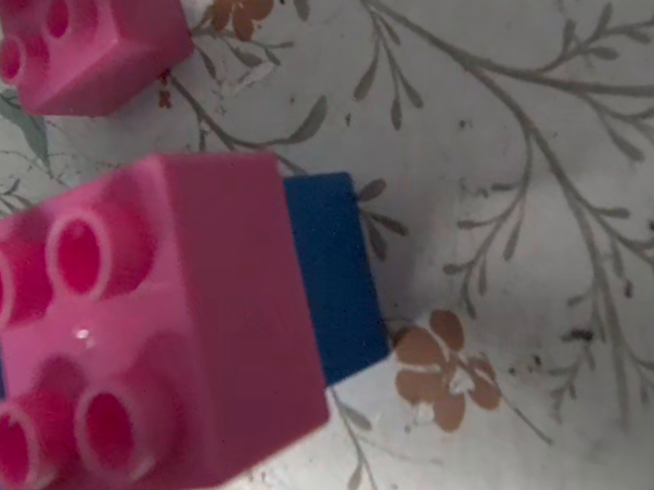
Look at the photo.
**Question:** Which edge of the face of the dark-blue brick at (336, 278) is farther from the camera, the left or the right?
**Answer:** right

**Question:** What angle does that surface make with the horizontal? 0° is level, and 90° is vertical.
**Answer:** 85 degrees

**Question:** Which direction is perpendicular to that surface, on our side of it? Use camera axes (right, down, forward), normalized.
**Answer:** x=0.72, y=-0.16, z=-0.68

